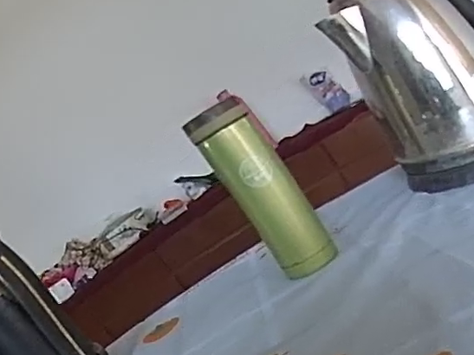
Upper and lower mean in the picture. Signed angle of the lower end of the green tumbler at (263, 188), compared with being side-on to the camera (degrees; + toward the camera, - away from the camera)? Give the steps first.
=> Ends: lower (315, 271); upper (207, 108)
Axis, upper to lower (right, down, forward): (0.54, 0.84, 0.06)
Result: -6
